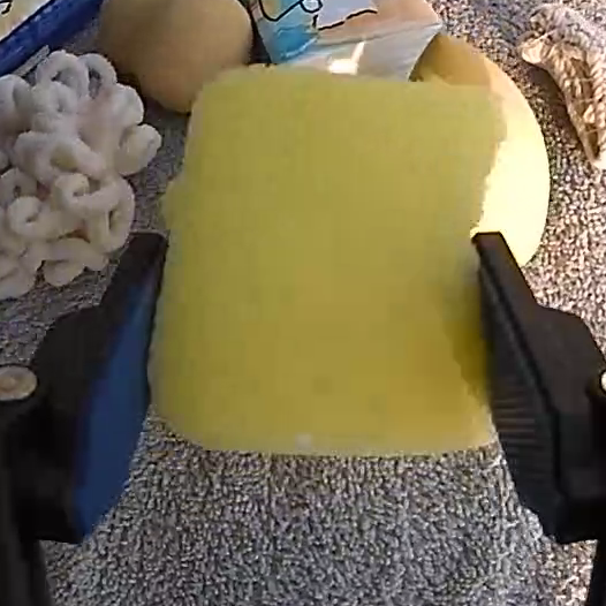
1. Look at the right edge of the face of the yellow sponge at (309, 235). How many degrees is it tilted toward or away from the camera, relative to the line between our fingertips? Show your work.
Normal (right, down, forward): [-0.08, -0.23, -0.97]
Line between the fingertips: [1.00, 0.00, -0.01]
Result: 4 degrees toward.
